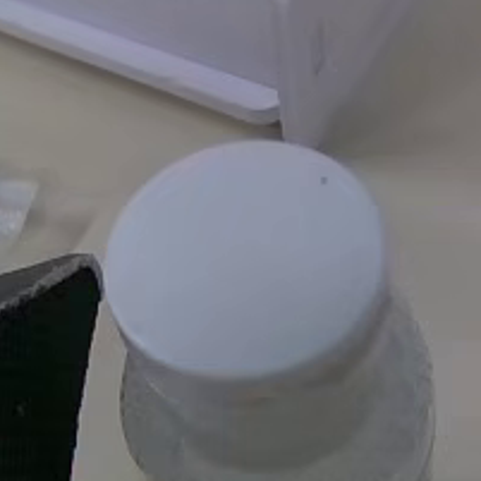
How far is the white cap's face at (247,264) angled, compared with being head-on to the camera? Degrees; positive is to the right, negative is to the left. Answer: -6
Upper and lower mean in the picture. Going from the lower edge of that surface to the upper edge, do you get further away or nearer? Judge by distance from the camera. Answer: further away
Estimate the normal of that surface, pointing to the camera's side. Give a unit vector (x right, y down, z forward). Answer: [-0.10, -0.47, -0.87]
